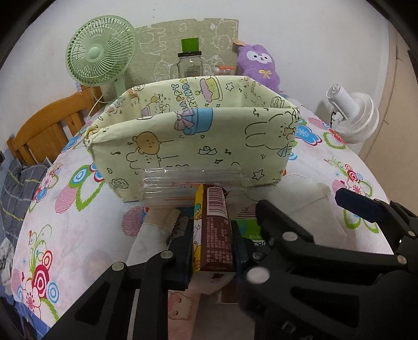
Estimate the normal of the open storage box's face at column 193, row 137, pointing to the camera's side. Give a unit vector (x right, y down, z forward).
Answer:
(0.15, 0.69, -0.71)
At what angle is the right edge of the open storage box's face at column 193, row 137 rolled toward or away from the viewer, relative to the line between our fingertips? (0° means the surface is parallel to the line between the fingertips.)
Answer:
Away from the viewer by 9°.
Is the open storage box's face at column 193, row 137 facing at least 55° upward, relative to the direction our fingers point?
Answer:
No.
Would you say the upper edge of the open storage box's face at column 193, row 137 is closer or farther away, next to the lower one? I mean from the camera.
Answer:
Closer.
